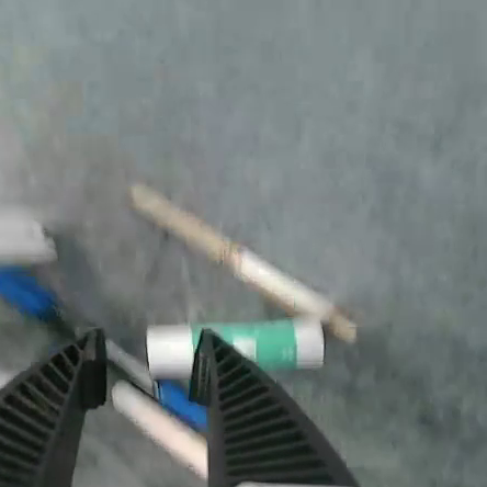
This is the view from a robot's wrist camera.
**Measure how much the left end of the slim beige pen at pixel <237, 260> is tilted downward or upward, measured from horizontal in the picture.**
32 degrees upward

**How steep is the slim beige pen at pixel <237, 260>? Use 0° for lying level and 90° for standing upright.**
3 degrees

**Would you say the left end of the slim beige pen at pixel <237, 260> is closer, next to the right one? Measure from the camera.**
no

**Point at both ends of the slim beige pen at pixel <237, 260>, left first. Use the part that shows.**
<127, 191> and <358, 335>

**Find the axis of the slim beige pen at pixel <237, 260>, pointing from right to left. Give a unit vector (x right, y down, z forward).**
[-0.82, -0.51, 0.27]

